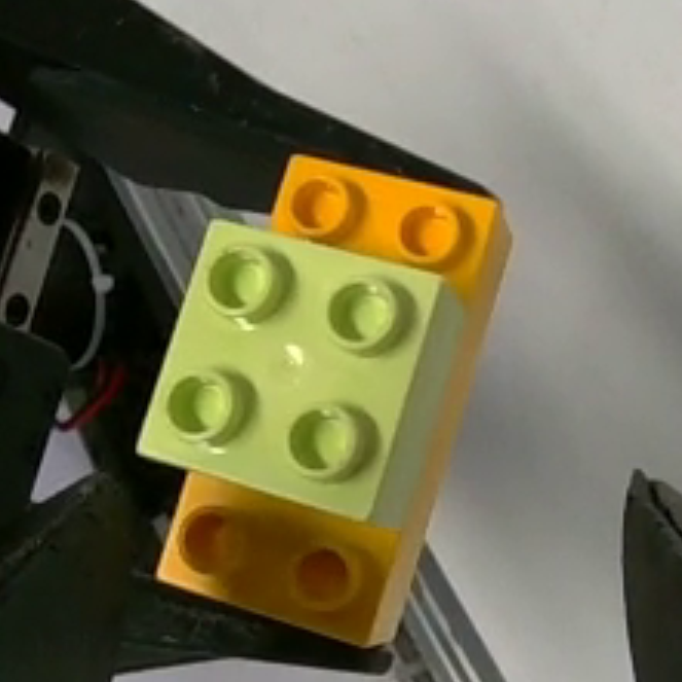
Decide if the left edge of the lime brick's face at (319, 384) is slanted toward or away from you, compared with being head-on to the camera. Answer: away
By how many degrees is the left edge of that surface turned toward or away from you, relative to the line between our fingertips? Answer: away by 8°
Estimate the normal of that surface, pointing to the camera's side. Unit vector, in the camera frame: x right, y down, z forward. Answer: (-0.20, -0.13, -0.97)
